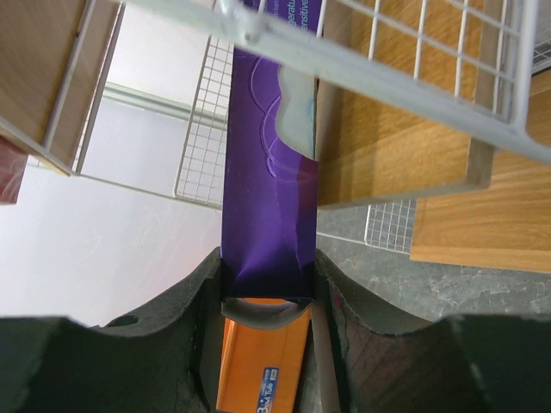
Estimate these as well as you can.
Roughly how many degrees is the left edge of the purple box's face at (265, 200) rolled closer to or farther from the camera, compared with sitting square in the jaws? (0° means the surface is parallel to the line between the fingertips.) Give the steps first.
Normal (right, down, forward): x=0.04, y=-0.16, z=-0.99
Line between the fingertips: x=1.00, y=-0.01, z=0.01
Result: 2° closer

